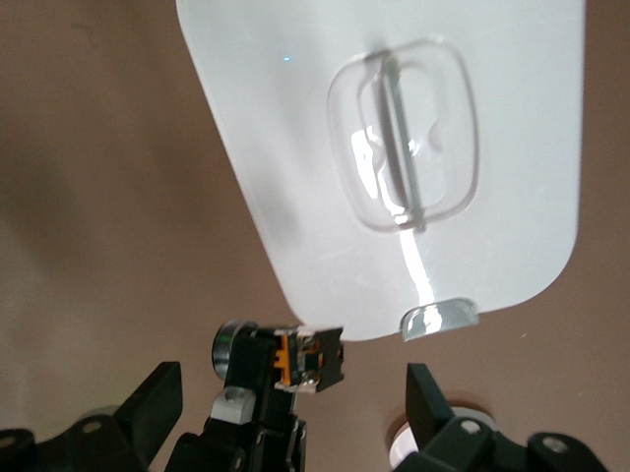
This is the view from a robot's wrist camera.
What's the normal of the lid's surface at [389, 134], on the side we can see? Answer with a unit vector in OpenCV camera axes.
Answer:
x=0.00, y=0.42, z=-0.91
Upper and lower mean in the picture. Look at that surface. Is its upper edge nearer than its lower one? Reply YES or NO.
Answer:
YES
